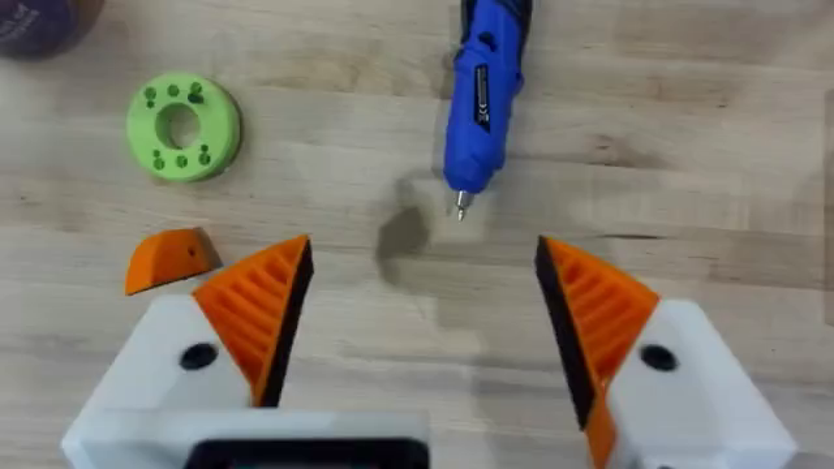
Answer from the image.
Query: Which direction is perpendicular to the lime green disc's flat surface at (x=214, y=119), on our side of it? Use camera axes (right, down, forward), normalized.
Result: (-0.04, 0.07, -1.00)
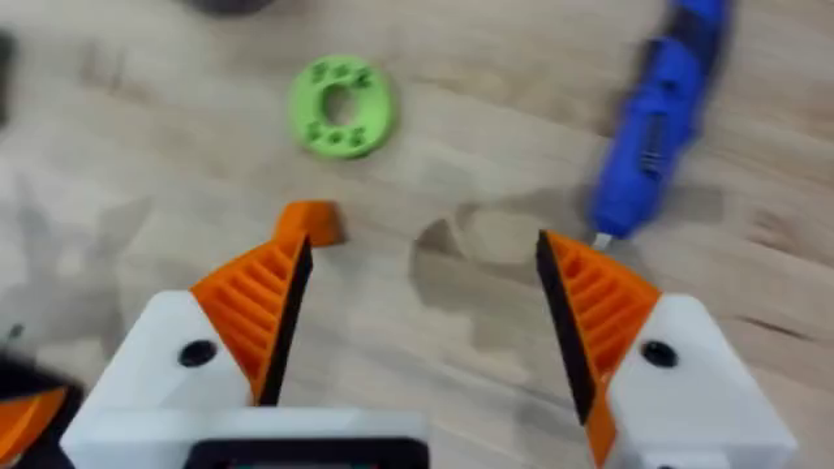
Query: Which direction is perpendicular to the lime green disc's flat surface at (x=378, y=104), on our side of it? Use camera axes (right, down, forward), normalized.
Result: (-0.16, 0.02, -0.99)
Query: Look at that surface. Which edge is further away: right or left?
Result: The left edge
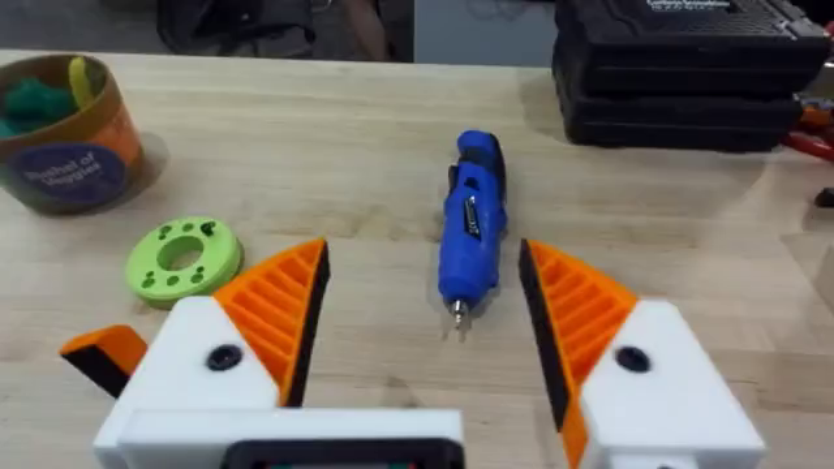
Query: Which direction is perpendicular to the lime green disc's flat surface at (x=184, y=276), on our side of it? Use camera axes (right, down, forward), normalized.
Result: (-0.02, -0.65, -0.76)
